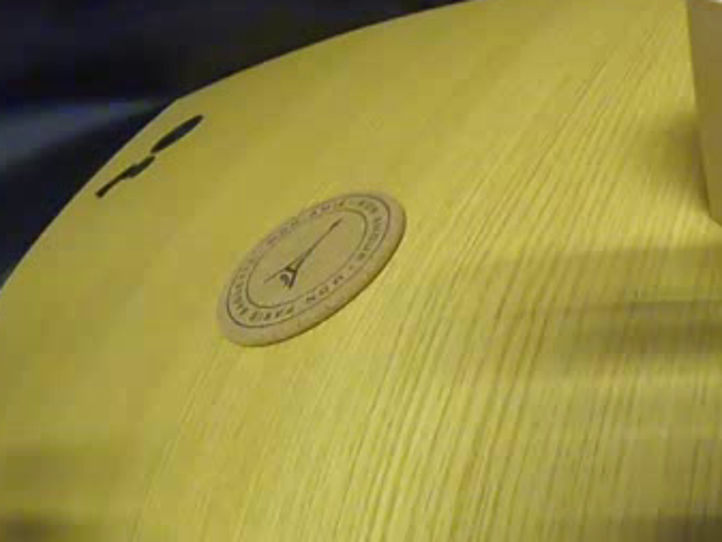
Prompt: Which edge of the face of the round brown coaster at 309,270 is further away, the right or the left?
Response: Left.

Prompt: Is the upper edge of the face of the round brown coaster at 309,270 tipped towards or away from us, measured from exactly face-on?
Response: Away.

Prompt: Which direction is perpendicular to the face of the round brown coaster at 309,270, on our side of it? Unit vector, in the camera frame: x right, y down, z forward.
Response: (-0.48, -0.67, -0.56)

